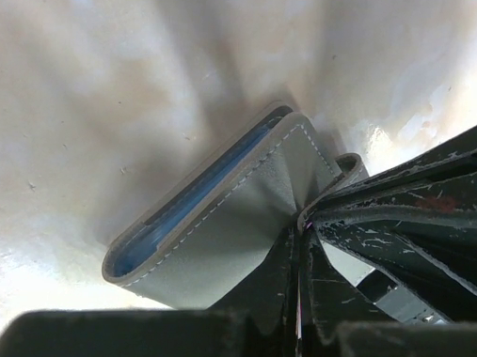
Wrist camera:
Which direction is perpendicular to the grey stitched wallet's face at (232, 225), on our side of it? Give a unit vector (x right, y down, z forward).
(0.47, 0.48, -0.74)
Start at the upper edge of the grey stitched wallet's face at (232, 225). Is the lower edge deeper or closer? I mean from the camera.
deeper
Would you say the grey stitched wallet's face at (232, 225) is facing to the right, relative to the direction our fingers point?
yes
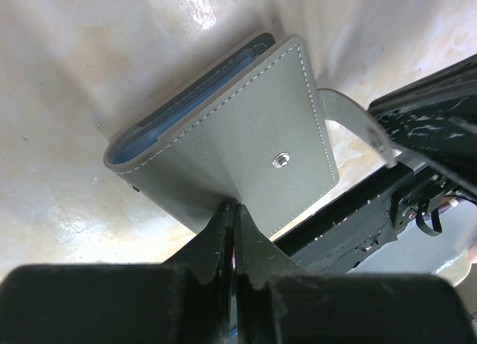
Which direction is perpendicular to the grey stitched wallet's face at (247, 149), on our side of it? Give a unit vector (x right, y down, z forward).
(0.49, 0.60, -0.63)
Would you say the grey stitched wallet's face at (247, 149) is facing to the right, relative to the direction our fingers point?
yes
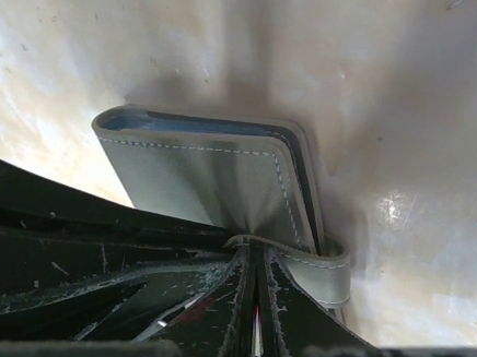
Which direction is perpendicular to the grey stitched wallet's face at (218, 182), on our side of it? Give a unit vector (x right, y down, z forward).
(-0.47, 0.59, -0.66)
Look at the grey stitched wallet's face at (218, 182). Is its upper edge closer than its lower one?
yes
